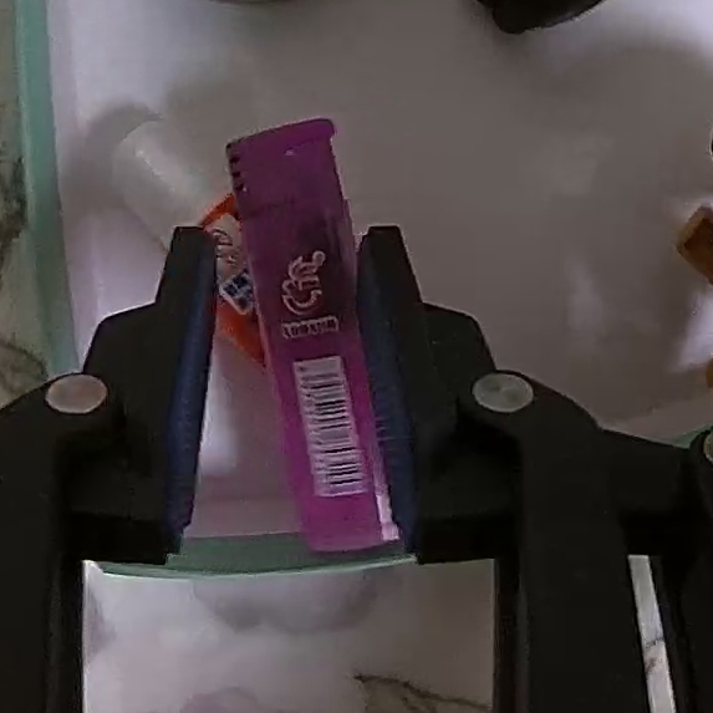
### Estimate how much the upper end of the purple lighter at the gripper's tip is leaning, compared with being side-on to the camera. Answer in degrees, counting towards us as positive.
2

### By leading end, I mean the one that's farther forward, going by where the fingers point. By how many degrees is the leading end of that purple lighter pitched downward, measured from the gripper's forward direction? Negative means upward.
-54

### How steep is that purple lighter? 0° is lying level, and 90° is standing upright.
2°

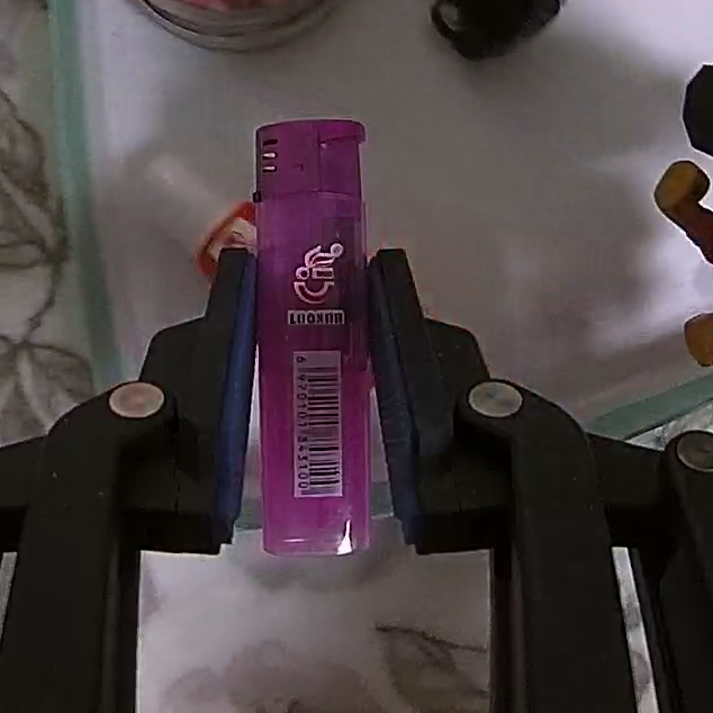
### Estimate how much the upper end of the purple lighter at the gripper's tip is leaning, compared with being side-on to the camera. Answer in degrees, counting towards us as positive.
0

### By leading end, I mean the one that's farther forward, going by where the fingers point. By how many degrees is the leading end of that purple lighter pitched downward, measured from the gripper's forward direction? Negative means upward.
-55

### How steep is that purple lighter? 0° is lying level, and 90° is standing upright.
1°

